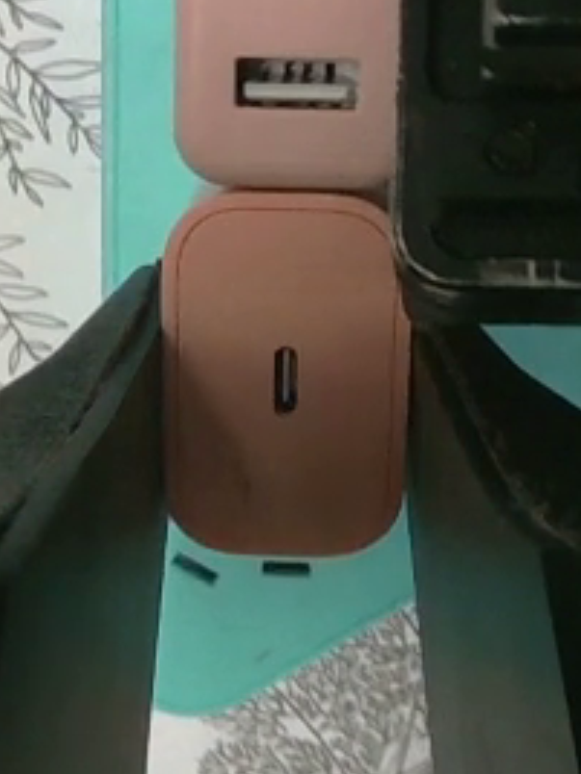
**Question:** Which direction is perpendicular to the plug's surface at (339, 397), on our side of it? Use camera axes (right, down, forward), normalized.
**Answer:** [0.08, 0.26, -0.96]

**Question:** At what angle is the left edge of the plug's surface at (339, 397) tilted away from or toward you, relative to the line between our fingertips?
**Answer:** Toward by 5 degrees

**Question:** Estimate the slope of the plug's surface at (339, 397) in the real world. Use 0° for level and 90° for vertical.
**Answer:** 10 degrees

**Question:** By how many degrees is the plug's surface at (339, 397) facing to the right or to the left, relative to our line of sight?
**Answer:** Right by 7 degrees

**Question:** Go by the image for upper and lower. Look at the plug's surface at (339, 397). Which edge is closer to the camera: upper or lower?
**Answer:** Upper

